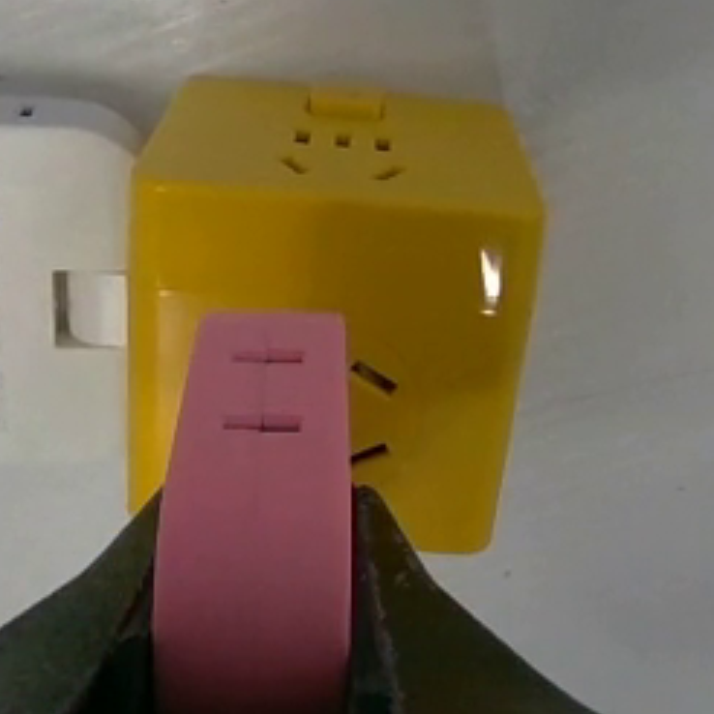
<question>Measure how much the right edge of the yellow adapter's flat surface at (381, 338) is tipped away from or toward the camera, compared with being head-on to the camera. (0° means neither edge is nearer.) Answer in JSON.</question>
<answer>{"direction": "away", "degrees": 3}</answer>
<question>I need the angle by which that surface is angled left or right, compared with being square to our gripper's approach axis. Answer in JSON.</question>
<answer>{"direction": "right", "degrees": 1}</answer>
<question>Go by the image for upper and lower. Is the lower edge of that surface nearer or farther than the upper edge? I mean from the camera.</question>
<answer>farther</answer>
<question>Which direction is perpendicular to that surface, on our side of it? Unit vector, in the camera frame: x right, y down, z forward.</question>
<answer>[0.03, 0.42, -0.91]</answer>
